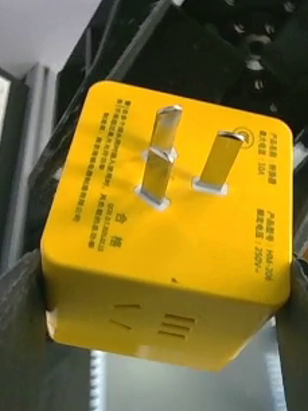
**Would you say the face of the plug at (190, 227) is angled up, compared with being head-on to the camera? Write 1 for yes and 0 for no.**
1

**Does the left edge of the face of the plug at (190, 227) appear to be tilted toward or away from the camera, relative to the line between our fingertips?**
Toward.

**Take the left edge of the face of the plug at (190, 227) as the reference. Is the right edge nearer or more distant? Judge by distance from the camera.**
More distant.

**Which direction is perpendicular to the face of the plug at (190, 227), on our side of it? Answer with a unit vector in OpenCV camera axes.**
[0.13, -0.51, -0.85]

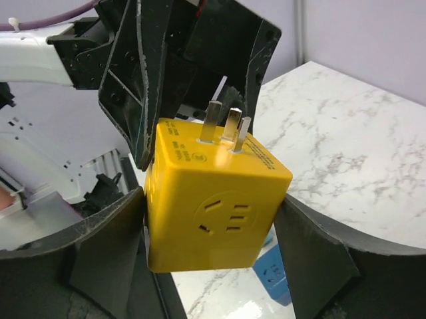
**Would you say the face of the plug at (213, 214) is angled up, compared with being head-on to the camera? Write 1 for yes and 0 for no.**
0

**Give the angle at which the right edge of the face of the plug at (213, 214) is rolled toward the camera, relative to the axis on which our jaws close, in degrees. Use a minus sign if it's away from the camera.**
-14

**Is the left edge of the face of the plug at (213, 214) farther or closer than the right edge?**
Closer.

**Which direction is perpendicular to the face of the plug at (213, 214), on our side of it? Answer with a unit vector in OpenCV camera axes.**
[0.26, 0.48, -0.84]

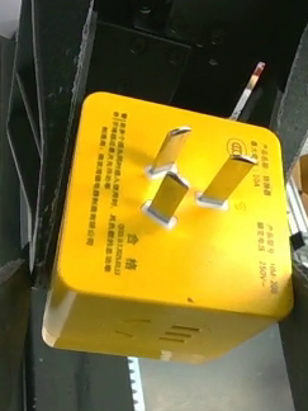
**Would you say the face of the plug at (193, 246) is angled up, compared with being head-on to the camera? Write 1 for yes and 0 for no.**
1

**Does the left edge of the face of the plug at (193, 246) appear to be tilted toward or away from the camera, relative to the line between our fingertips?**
Toward.

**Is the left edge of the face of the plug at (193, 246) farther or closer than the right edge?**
Closer.

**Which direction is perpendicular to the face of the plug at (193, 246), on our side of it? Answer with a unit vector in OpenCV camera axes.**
[0.26, -0.46, -0.85]

